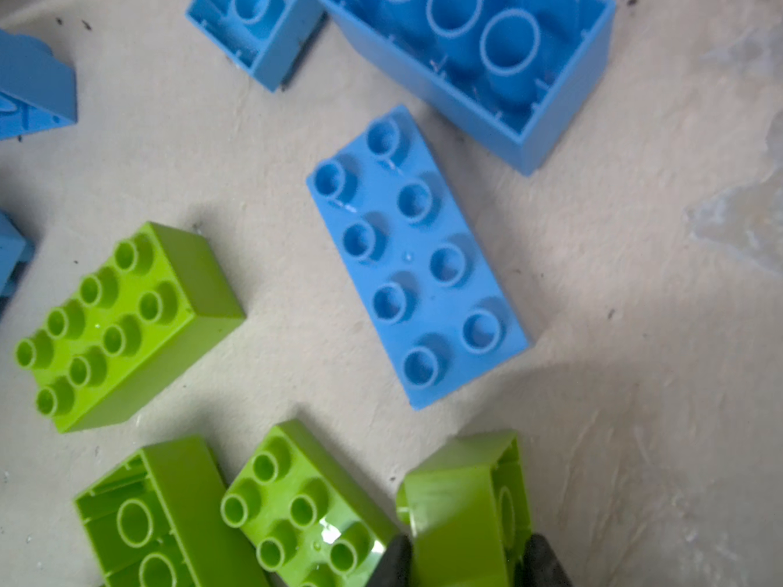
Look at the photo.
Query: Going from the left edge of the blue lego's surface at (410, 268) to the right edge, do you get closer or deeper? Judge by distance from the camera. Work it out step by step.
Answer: Normal (right, down, forward): [-0.45, -0.10, -0.89]
Result: closer
